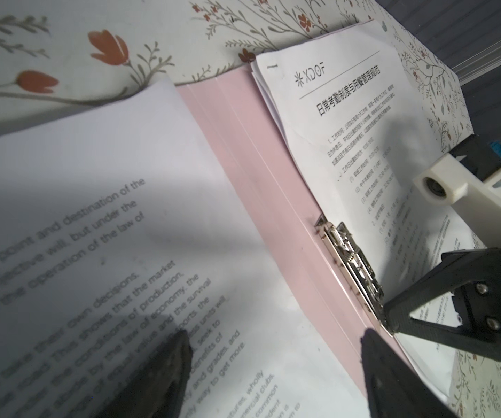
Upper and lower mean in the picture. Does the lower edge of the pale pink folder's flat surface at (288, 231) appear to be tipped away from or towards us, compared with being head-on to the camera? towards us
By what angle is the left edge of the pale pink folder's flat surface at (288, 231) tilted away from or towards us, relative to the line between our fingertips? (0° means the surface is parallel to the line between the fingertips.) 36 degrees towards us
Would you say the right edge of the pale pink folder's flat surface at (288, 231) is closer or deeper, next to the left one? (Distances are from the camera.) deeper
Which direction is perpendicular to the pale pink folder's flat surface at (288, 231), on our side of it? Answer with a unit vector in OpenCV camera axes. x=0.52, y=-0.22, z=-0.83
